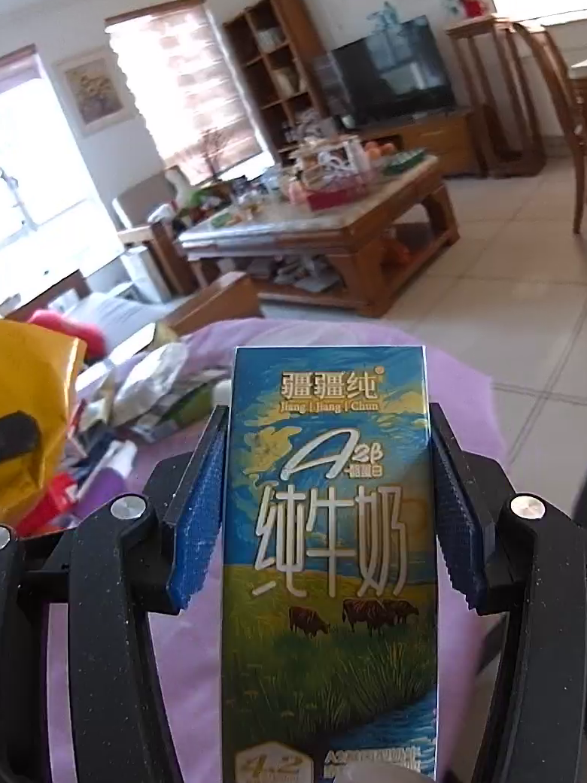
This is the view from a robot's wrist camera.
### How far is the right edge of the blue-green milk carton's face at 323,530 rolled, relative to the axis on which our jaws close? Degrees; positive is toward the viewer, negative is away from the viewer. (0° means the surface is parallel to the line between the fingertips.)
1

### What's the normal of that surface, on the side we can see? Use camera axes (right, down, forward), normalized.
(-0.06, -0.35, -0.93)

